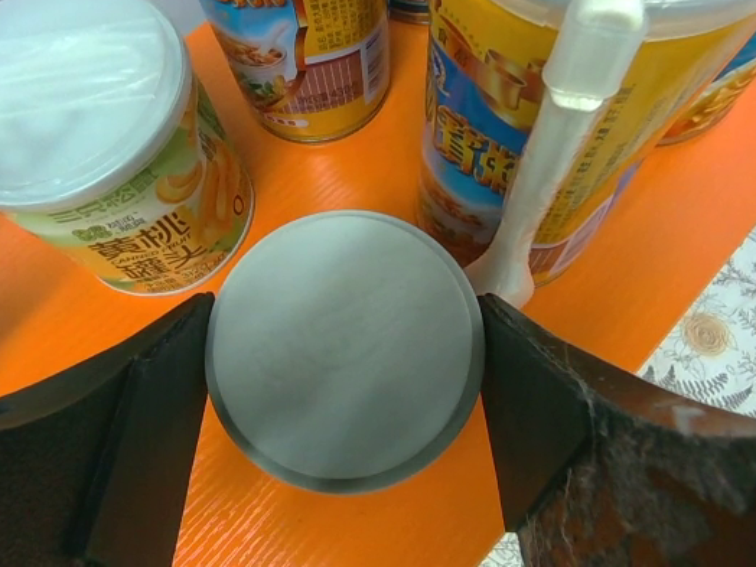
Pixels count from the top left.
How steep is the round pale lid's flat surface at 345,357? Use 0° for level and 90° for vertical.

5 degrees

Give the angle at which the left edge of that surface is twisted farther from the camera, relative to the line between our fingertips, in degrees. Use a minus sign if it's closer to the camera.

5

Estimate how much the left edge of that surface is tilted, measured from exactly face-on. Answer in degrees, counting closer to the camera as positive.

-6

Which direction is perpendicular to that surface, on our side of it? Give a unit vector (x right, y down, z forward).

(-0.05, -0.22, -0.97)

